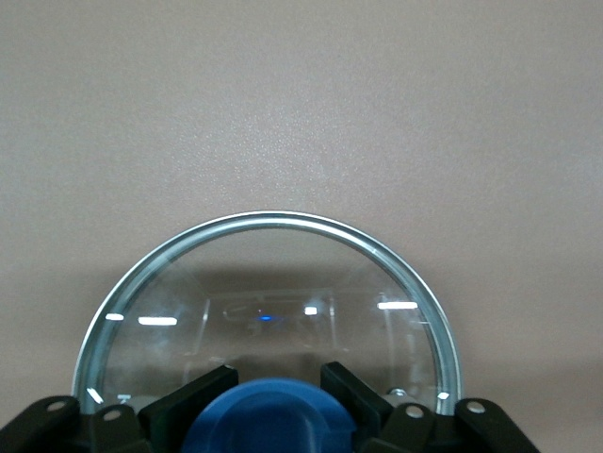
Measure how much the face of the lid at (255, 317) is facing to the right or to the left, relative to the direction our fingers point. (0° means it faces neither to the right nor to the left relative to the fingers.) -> Right by 4°
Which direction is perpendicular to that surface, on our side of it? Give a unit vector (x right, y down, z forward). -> (0.06, 0.03, -1.00)
